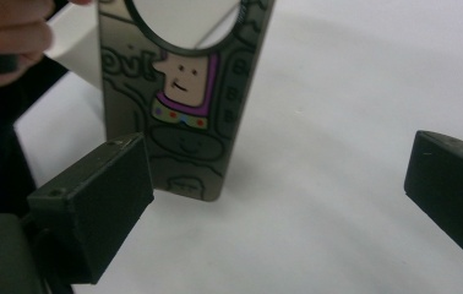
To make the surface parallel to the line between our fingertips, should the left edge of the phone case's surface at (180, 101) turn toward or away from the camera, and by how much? turn it 2° toward the camera
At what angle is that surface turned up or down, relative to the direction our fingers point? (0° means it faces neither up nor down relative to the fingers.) 16° down
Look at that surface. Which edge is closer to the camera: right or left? right
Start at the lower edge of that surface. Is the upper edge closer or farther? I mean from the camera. closer
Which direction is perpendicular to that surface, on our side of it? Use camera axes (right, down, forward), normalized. (-0.12, 0.56, -0.82)
